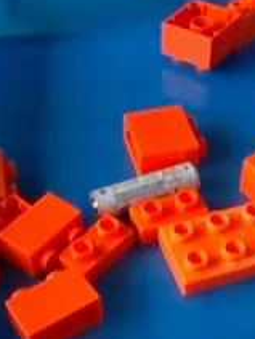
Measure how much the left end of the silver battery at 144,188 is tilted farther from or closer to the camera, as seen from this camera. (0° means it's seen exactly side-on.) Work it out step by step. Ends: left 91,204; right 197,171
Axis, right to left (right, down, forward): [-0.92, 0.29, -0.26]
Result: closer by 16 degrees
